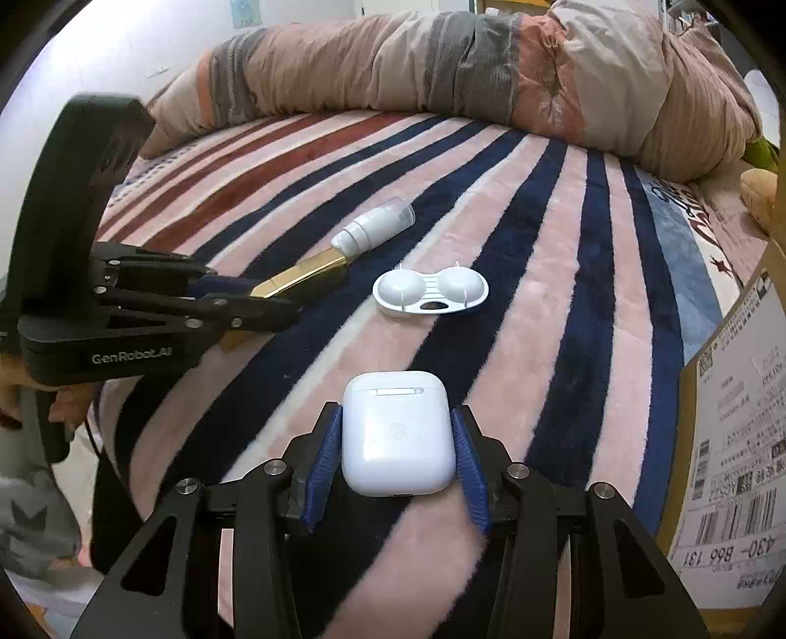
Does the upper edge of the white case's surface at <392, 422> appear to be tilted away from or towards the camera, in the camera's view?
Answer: Away.
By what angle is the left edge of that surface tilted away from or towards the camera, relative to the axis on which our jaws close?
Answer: Away by 2°.
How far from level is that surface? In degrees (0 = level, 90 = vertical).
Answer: 9°.
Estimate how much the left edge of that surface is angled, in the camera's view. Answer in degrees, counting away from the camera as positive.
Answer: 2
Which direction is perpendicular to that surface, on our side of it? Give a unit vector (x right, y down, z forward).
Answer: x=-0.02, y=-0.74, z=-0.67
